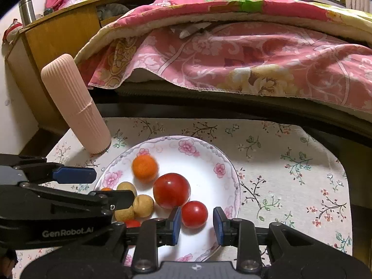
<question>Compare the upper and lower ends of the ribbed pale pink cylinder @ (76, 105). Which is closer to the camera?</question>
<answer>upper</answer>
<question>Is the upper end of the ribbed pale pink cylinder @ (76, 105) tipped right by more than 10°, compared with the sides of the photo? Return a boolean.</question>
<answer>false</answer>
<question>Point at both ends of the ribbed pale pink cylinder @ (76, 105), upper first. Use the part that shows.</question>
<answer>(55, 59) and (102, 151)</answer>
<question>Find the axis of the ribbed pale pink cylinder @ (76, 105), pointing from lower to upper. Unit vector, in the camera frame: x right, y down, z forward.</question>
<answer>(-0.14, -0.73, -0.67)</answer>
